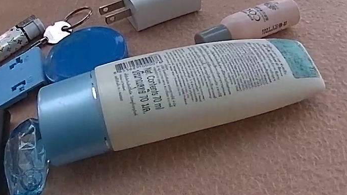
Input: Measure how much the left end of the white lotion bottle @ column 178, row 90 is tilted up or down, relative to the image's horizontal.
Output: Down by 14 deg.
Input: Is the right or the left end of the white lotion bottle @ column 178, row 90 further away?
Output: Right.
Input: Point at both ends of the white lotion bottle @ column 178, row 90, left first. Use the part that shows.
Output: column 38, row 132 and column 320, row 63
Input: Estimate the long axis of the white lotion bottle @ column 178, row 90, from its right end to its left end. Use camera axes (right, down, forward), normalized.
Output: x=-0.95, y=0.24, z=-0.20
